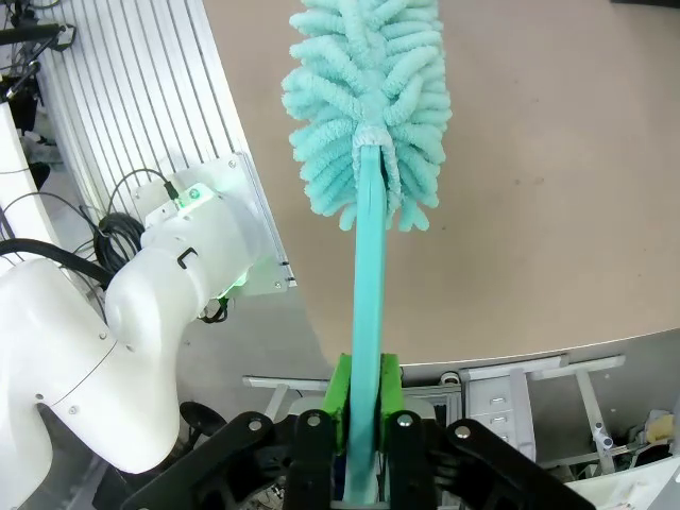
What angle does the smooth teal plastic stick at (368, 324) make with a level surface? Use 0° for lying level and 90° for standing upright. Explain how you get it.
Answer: Ends: upper (374, 146); lower (357, 503)
Axis, lower to upper (right, down, forward): [0.04, -1.00, 0.09]
Up: [-0.23, 0.47, -0.85]
Result: 33°
